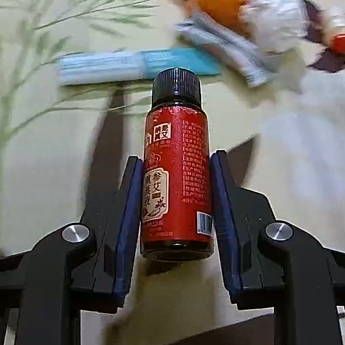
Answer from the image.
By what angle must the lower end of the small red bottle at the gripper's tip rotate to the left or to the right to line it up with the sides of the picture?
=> Turn it 1° to the left.
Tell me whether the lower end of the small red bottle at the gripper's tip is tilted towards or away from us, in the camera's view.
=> Towards us.
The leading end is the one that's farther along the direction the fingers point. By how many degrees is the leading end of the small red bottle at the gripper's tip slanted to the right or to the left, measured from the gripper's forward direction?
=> 1° to the left.
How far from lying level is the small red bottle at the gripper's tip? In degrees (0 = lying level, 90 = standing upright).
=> 5°.
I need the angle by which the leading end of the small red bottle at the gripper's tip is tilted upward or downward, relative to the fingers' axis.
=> 36° upward.
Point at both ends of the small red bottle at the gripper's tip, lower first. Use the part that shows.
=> 177,261 and 173,68
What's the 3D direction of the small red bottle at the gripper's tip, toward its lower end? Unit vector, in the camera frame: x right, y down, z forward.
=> x=0.01, y=0.92, z=-0.40
